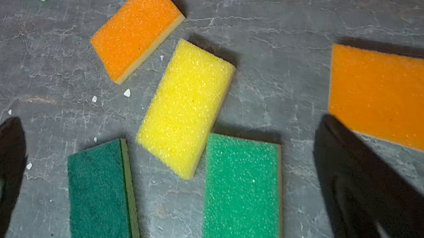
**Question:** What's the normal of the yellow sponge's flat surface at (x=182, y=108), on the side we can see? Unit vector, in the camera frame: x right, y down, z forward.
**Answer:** [-0.25, -0.03, -0.97]

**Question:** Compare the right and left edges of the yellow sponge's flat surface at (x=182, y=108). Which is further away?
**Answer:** Left.

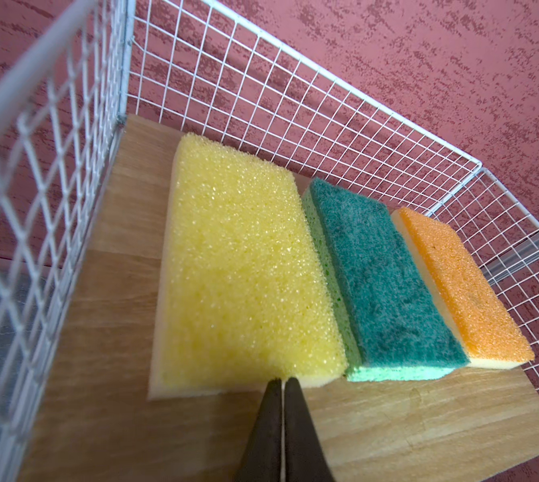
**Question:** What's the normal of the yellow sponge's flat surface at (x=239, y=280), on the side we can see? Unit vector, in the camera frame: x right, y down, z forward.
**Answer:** [0.42, -0.58, -0.69]

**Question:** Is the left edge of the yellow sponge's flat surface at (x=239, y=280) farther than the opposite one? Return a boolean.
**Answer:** False

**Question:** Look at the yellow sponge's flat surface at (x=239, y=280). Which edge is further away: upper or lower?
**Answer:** Upper.

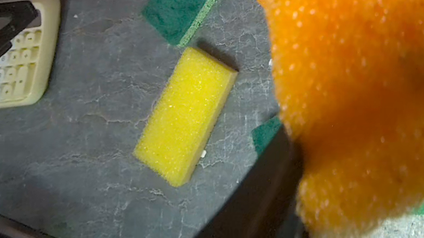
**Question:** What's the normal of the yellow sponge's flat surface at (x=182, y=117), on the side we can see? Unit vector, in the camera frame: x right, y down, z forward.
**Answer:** [-0.60, 0.10, -0.79]

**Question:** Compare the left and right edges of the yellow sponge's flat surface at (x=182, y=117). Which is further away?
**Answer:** Left.

